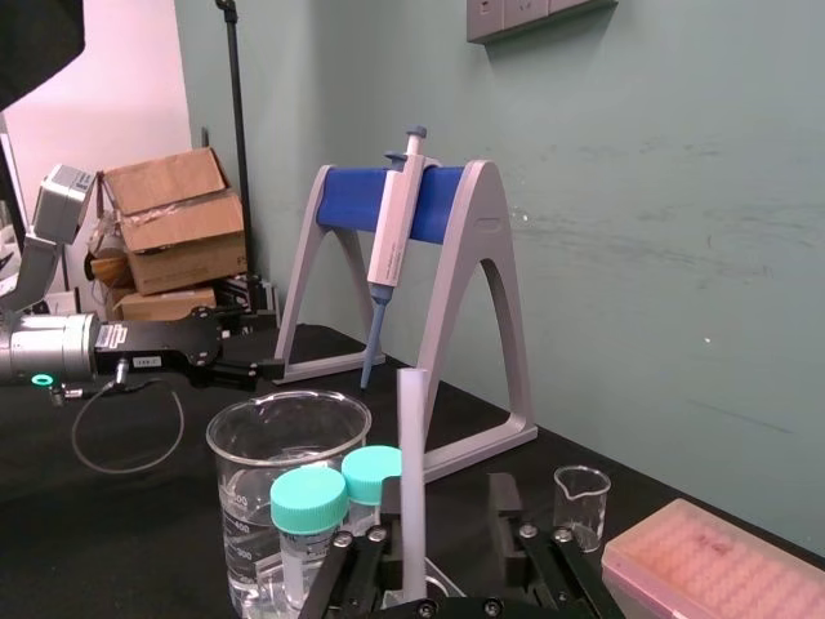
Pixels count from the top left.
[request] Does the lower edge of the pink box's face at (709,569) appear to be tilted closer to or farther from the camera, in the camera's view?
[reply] Closer to the camera.
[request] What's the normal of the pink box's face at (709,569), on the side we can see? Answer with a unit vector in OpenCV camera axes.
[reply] x=0.00, y=-0.96, z=-0.29
